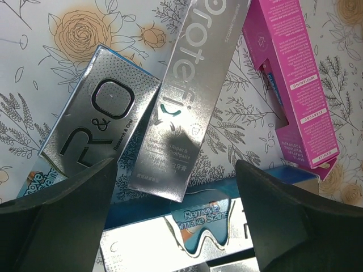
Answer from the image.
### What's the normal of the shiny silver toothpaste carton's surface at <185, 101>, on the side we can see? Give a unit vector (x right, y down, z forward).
[0.21, 0.12, -0.97]

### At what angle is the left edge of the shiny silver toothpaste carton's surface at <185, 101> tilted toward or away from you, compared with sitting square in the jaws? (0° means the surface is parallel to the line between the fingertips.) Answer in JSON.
{"direction": "toward", "degrees": 11}

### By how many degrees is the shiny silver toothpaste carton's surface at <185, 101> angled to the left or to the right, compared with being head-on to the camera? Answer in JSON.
{"direction": "right", "degrees": 13}

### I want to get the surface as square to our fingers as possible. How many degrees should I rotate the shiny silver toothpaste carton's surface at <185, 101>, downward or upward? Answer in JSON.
{"turn": "down", "degrees": 43}

